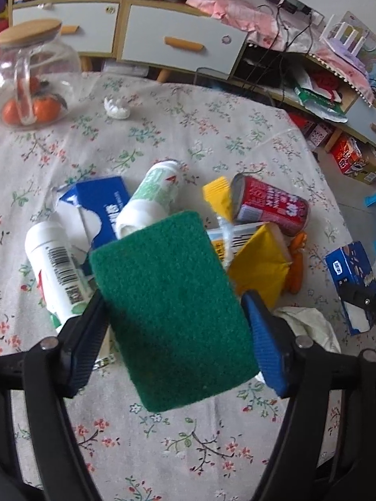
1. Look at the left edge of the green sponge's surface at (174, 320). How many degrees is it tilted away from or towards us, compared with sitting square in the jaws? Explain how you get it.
Normal (right, down, forward): [0.00, -0.25, -0.97]
Line between the fingertips: [1.00, 0.00, 0.07]
Result: Away from us by 4°
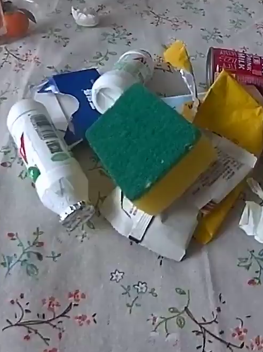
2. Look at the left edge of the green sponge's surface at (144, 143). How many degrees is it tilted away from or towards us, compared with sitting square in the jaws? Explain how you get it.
Normal (right, down, forward): [-0.55, -0.44, -0.71]
Line between the fingertips: [1.00, 0.01, 0.02]
Result: Away from us by 34°
